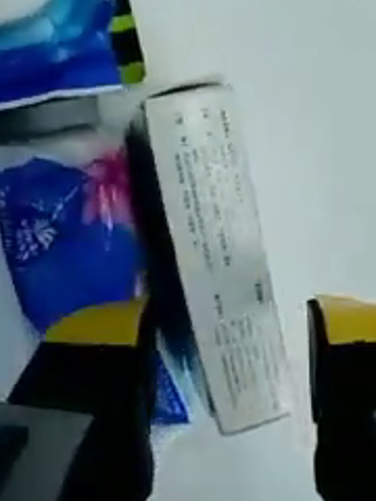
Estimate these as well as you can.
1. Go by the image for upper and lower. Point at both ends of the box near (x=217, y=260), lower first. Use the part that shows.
(x=260, y=427) and (x=180, y=89)
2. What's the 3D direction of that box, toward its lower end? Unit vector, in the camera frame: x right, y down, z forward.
(0.22, 0.95, 0.24)
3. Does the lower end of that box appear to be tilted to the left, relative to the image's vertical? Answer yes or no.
no
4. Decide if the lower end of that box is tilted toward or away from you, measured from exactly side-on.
away from me
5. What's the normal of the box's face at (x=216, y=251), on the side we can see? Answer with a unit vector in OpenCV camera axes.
(0.18, 0.20, -0.96)
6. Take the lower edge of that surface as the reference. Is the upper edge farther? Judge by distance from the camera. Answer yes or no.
no
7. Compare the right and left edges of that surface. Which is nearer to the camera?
the left edge
